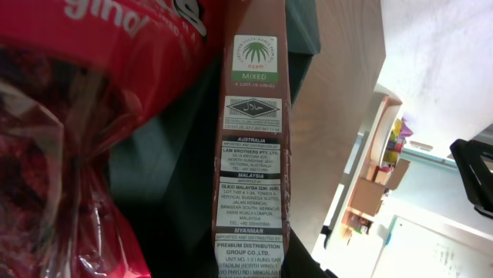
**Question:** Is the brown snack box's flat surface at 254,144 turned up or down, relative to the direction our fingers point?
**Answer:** Up

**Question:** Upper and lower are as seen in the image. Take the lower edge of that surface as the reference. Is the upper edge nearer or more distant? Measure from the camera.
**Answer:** More distant

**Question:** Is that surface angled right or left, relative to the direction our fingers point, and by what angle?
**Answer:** Right by 5°

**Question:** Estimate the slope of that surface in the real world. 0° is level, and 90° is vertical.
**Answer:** 62°

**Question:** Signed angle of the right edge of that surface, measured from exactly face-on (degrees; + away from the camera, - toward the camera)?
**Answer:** 5

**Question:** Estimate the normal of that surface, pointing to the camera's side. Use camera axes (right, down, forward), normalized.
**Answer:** x=0.06, y=-0.29, z=-0.96

